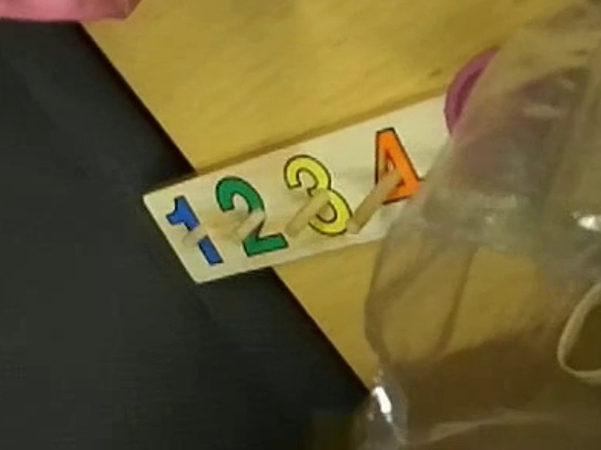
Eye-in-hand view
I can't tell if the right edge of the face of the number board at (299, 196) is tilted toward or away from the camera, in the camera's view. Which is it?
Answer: Toward
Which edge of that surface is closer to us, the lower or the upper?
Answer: The upper edge
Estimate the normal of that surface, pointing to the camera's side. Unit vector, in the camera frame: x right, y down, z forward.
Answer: [-0.46, 0.50, -0.74]
